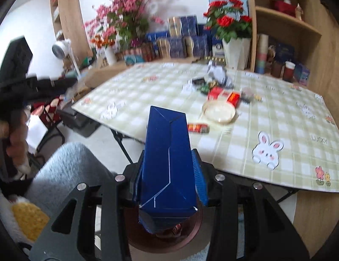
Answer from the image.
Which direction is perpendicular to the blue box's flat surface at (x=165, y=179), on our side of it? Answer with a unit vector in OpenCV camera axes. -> (0.21, -0.75, -0.62)
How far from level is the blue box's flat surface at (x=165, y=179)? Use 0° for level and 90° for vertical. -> 21 degrees
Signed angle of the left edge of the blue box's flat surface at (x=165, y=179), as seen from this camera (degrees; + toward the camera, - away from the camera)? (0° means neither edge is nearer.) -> 12
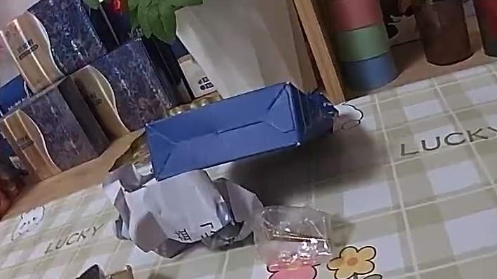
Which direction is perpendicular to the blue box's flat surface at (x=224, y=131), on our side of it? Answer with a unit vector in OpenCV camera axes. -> (-0.32, -0.15, -0.93)
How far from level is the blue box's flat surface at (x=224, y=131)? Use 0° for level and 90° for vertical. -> 53 degrees
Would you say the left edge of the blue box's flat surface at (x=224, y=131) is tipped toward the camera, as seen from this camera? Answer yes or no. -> No
